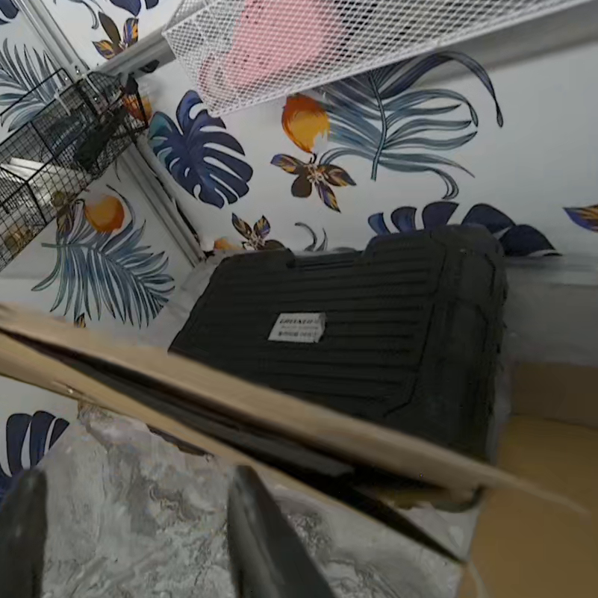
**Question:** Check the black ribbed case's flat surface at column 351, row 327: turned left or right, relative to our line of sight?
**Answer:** left

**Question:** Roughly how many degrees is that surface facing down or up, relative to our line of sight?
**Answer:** 46 degrees up

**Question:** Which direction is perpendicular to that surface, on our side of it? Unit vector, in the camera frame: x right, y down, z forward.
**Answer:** x=-0.42, y=-0.70, z=-0.58

